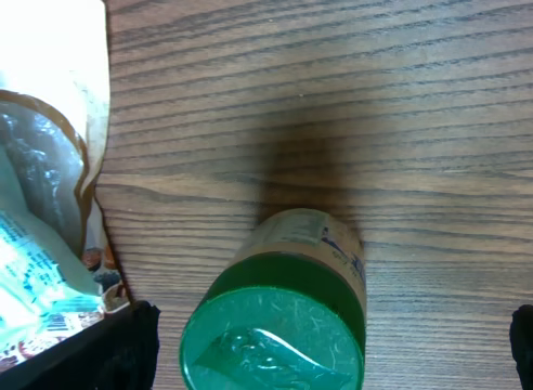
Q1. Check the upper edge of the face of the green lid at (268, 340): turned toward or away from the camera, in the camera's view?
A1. Toward

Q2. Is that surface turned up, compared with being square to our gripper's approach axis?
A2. Yes

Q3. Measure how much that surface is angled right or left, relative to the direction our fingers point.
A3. Left by 1 degree

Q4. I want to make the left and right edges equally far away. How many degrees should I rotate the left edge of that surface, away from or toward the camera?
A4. Turn it toward the camera by 15 degrees

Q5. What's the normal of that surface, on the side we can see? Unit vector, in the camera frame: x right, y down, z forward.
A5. (-0.24, 0.24, -0.94)

